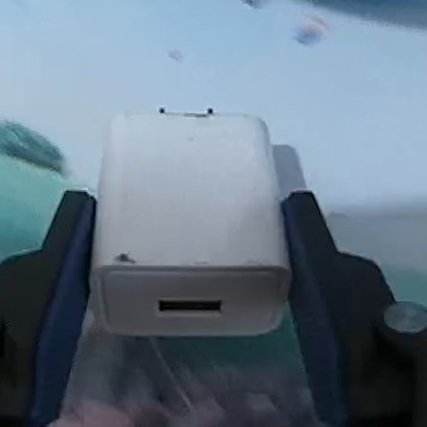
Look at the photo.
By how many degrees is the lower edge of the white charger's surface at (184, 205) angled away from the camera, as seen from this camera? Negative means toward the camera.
-32

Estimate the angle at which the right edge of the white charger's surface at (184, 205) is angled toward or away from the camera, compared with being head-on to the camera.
2 degrees toward the camera

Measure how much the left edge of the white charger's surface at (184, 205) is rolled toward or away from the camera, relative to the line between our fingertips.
2 degrees away from the camera

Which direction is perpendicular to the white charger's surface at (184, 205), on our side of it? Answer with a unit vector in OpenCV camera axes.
(0.01, -0.52, -0.85)

